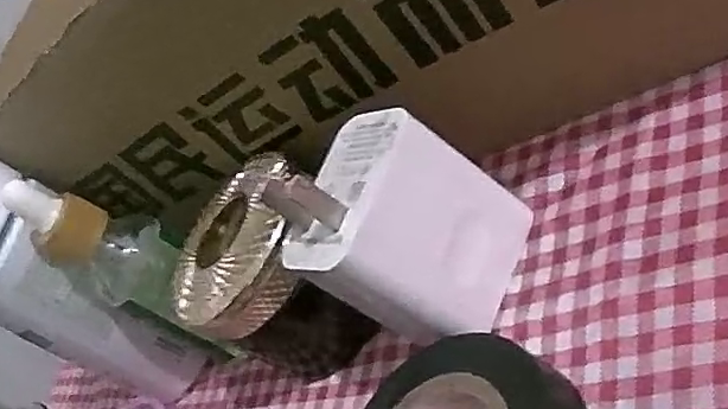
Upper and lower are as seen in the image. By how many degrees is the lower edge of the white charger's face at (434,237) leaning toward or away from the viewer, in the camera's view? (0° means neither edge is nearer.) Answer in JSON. {"direction": "none", "degrees": 0}
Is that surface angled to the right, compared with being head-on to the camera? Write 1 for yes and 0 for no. 1
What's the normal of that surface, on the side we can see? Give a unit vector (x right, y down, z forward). [0.55, -0.04, -0.83]
